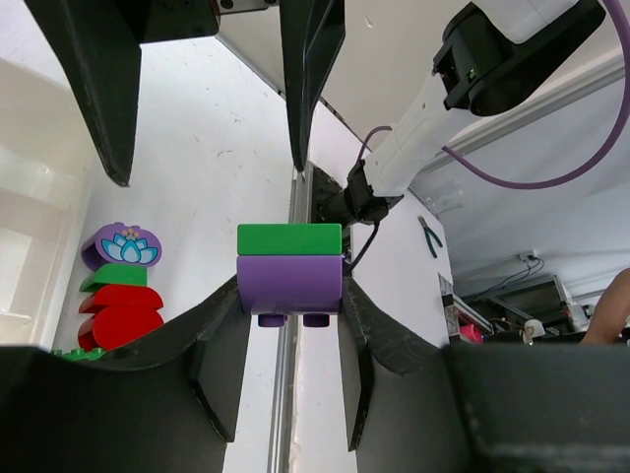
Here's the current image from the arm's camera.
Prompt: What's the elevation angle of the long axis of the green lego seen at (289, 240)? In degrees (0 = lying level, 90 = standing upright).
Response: 49 degrees

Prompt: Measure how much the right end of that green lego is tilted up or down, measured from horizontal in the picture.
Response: 1 degree up

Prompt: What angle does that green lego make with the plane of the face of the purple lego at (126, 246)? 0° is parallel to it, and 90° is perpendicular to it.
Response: 49 degrees

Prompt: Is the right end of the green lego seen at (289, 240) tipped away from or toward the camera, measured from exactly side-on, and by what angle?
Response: 4 degrees toward

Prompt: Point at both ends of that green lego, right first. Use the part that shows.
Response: (341, 239) and (237, 241)

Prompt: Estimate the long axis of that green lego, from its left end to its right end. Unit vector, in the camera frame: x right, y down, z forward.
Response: x=1.00, y=-0.01, z=0.00

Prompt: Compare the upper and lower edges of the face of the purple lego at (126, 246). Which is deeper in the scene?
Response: Upper

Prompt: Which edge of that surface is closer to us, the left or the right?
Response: Left

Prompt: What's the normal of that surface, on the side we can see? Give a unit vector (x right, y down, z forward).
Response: x=0.74, y=-0.36, z=-0.56

